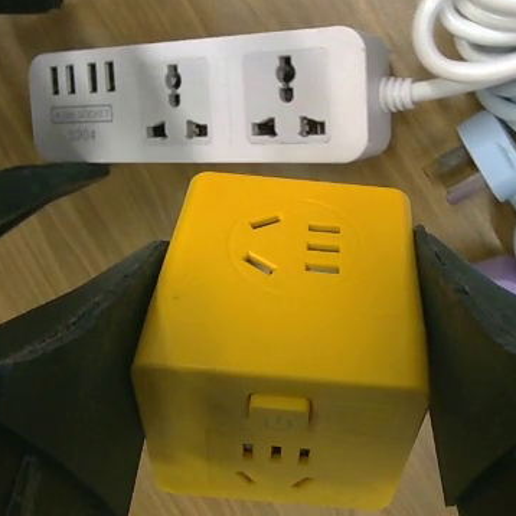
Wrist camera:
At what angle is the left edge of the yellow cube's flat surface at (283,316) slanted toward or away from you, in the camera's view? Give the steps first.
Normal (right, down, forward): (0.01, -0.62, -0.78)
Result: Toward me by 3°.
